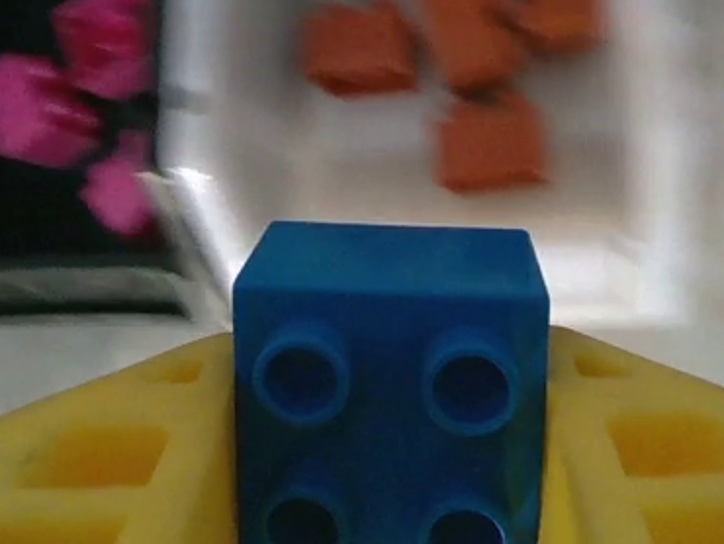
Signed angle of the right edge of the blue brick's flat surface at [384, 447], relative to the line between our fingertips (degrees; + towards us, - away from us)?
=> 5
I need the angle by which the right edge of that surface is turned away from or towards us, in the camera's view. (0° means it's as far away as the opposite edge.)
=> 4° towards us.
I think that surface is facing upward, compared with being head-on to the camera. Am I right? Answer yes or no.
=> No.
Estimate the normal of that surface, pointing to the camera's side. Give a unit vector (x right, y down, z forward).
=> (-0.09, 0.30, -0.95)
